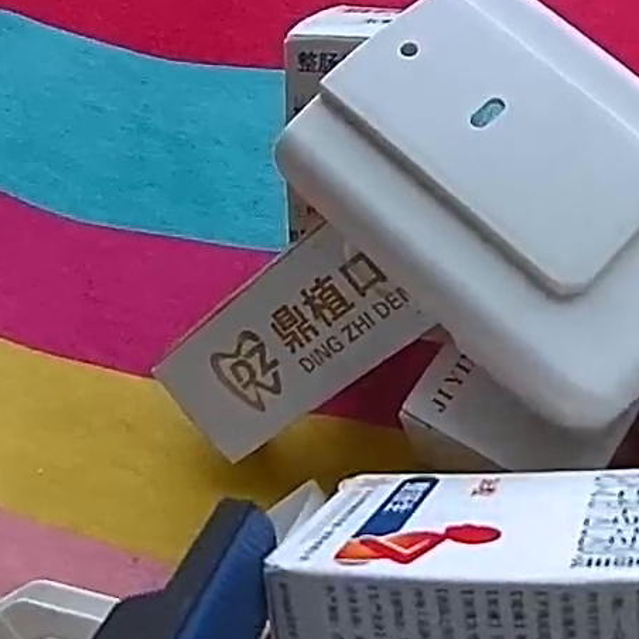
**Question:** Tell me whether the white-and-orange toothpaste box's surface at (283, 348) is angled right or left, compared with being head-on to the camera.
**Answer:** left

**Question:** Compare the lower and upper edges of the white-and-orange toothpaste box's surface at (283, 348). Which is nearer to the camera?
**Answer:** the upper edge

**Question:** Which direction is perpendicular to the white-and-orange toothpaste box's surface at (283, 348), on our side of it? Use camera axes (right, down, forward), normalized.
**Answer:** (-0.36, 0.41, -0.84)

